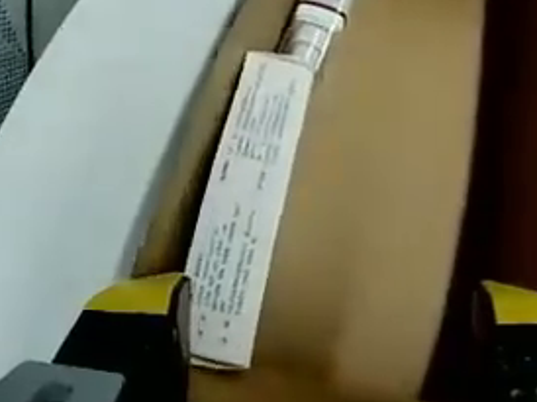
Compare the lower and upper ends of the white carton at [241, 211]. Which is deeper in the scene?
upper
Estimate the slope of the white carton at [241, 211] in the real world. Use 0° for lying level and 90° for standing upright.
0 deg
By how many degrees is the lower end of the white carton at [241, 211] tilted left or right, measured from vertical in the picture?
12 deg left
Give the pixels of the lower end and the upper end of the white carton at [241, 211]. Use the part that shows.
[211, 366] and [278, 55]
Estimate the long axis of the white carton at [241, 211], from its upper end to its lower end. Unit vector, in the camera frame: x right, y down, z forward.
(-0.20, 0.96, -0.21)
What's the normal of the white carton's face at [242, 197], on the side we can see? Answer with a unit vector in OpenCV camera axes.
(0.00, -0.21, -0.98)
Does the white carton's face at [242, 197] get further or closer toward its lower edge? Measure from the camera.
closer
